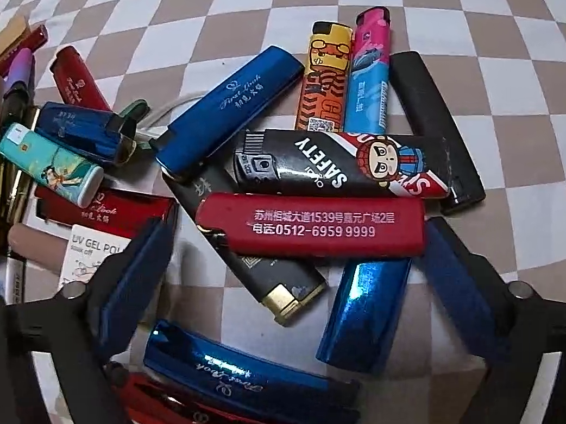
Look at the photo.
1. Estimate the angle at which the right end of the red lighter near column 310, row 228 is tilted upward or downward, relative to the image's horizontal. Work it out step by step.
Ends: right column 425, row 225; left column 195, row 222
Result: Down by 1 deg
